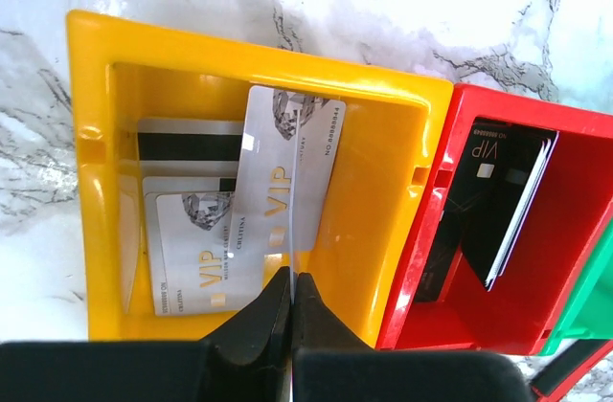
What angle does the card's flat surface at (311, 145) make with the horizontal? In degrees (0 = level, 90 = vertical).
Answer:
12°.
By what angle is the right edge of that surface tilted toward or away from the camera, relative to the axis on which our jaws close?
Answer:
30° away from the camera.
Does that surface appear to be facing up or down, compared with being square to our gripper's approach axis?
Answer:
Up.
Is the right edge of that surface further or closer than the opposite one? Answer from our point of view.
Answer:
Further.
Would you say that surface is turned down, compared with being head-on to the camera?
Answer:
Yep.
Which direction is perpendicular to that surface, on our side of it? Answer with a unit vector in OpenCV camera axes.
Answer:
x=0.49, y=0.38, z=-0.79
